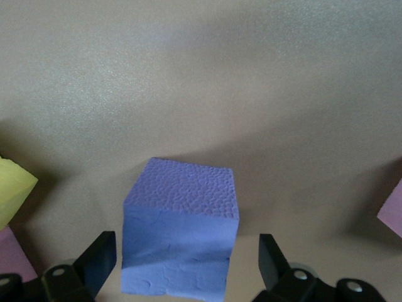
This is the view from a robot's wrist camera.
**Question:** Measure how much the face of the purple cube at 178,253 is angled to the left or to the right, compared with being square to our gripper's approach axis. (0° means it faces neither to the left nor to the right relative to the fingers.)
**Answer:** 3 deg to the left

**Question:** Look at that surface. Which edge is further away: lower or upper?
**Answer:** the lower edge

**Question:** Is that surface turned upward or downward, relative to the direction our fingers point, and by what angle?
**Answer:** 13 deg downward

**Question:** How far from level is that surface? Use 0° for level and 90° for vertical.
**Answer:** 2 deg

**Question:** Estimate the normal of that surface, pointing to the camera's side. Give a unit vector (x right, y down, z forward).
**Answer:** (-0.06, 0.31, -0.95)

